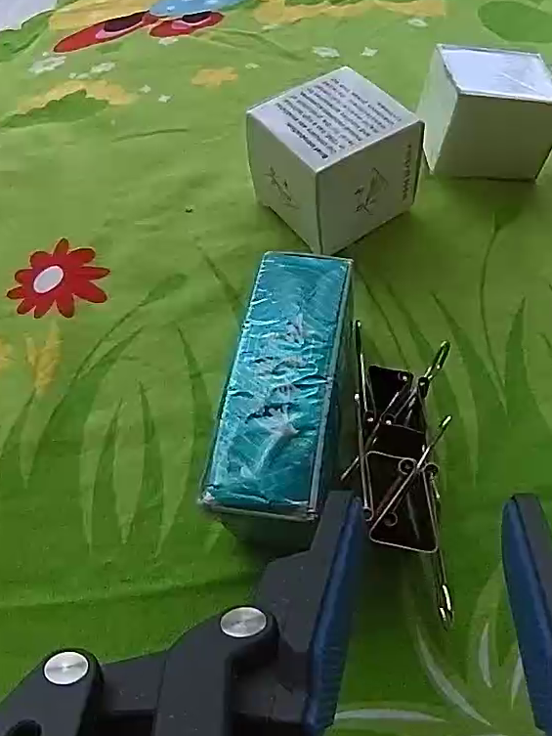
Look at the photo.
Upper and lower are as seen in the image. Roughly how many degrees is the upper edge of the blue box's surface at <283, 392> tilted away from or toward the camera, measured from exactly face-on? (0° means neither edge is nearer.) Away by 26 degrees.
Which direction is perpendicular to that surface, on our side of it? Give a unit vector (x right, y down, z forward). [-0.08, -0.47, -0.88]
